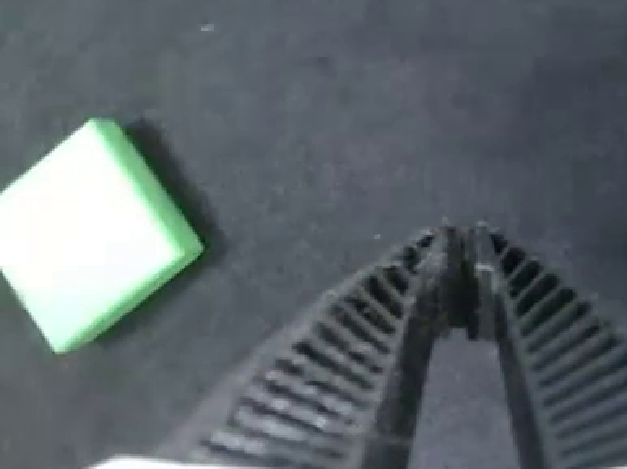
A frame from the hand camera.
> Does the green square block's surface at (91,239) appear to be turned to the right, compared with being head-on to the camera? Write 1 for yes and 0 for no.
0
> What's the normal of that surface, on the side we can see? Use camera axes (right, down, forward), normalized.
[-0.40, 0.07, -0.92]
